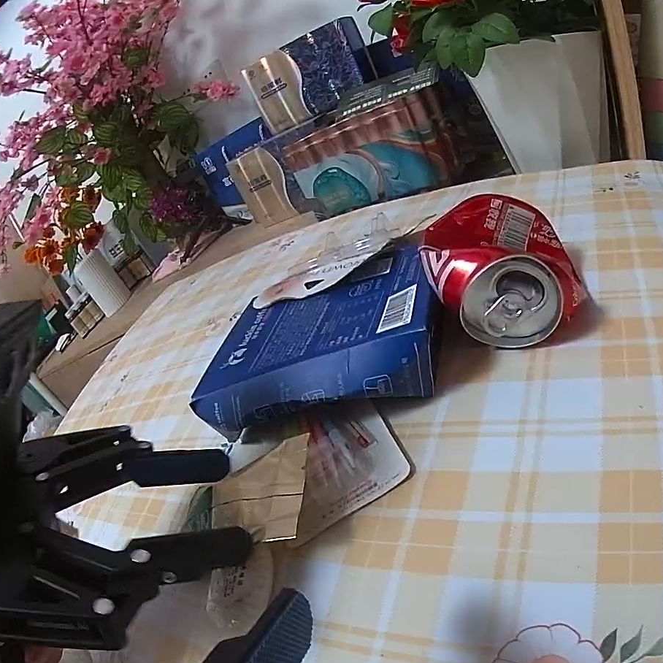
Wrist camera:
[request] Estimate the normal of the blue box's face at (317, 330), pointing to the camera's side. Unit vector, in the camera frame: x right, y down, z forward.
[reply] (-0.44, -0.78, -0.44)
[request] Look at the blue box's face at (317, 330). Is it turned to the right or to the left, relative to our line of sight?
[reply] To the left
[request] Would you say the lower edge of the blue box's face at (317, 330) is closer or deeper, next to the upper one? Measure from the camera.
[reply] Closer
